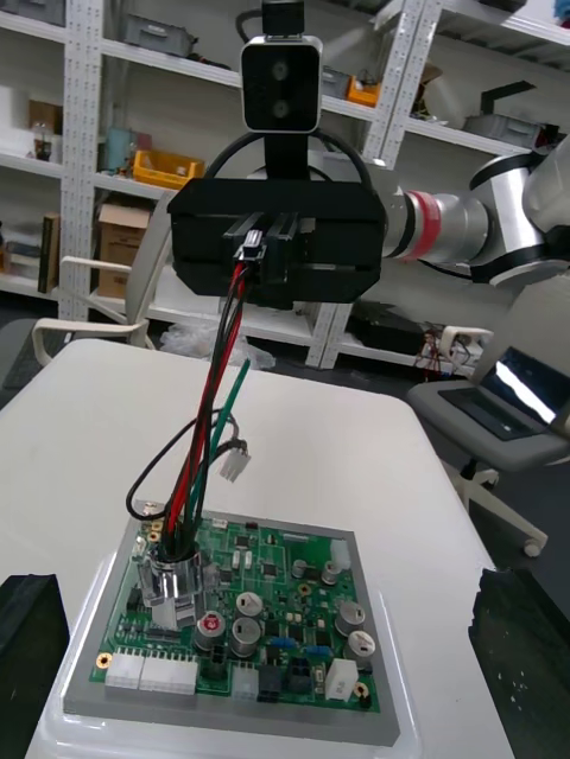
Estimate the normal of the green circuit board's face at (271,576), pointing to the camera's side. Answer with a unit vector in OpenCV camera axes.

[0.21, -0.89, -0.41]

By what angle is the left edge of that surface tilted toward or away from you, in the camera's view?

toward by 15 deg

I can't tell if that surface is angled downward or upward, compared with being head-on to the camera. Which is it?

up

